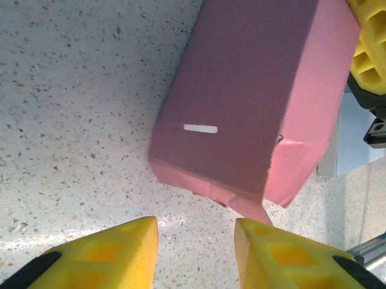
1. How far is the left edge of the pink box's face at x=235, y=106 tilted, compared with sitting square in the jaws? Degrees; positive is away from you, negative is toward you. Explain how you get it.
Normal (right, down, forward): (-0.78, -0.29, -0.56)
Line between the fingertips: (1.00, 0.00, -0.02)
Result: 50
